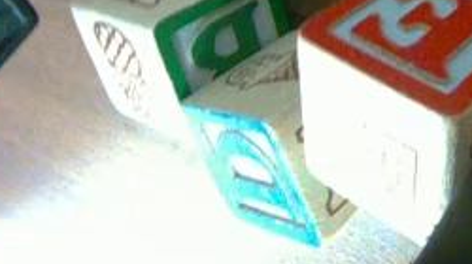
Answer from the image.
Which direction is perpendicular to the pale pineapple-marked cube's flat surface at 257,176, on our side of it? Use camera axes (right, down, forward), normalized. (-0.73, 0.55, -0.40)
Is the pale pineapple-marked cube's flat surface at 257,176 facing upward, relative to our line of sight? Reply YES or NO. NO
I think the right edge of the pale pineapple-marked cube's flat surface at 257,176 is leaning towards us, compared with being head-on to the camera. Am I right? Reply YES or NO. YES
